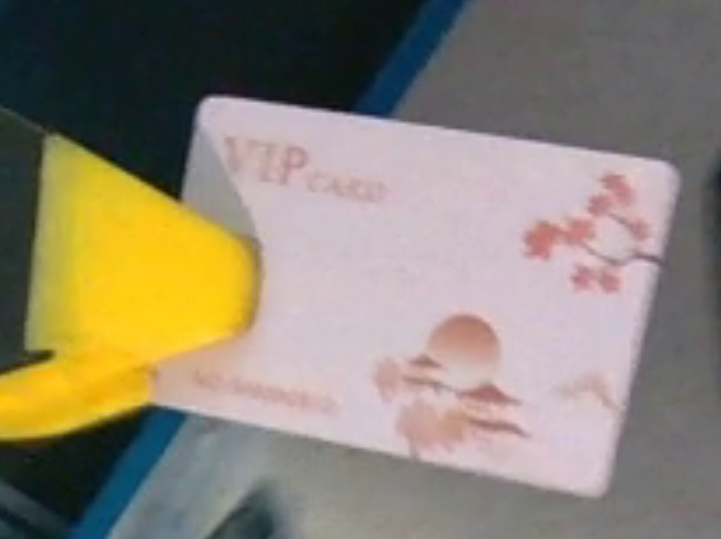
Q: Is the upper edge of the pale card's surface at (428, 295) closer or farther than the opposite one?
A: Farther
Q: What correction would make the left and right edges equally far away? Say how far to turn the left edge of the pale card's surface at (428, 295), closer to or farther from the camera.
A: Turn it closer to the camera by 16 degrees
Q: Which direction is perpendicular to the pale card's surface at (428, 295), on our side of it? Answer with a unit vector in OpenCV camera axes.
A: x=-0.32, y=-0.22, z=-0.92
